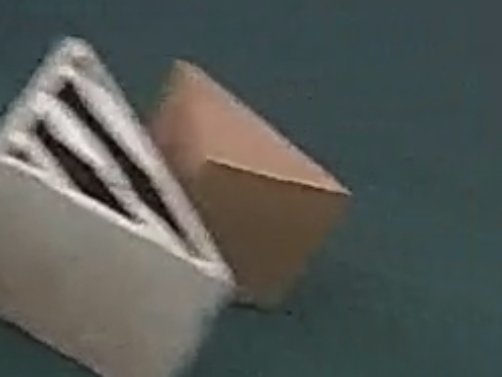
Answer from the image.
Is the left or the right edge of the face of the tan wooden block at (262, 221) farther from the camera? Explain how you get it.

Normal (right, down, forward): x=0.22, y=0.63, z=-0.75
Result: Right

